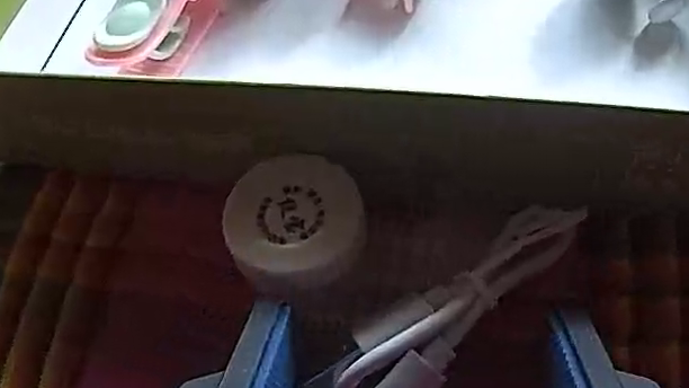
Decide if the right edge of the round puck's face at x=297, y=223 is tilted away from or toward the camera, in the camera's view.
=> Toward the camera.
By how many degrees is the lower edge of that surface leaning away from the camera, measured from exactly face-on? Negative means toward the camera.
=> -29
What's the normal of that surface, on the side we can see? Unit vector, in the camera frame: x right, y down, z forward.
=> [-0.15, -0.51, -0.84]
